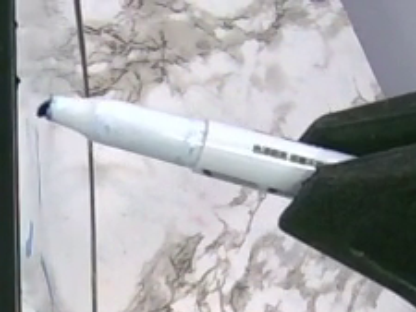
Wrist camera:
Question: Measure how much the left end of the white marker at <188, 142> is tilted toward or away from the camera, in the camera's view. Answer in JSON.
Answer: {"direction": "none", "degrees": 0}

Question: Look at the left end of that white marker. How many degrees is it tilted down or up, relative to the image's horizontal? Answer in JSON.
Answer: {"direction": "up", "degrees": 15}

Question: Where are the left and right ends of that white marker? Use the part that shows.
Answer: <39, 102> and <340, 183>

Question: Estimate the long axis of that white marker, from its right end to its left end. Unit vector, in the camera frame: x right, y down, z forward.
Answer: [-0.96, -0.28, -0.02]

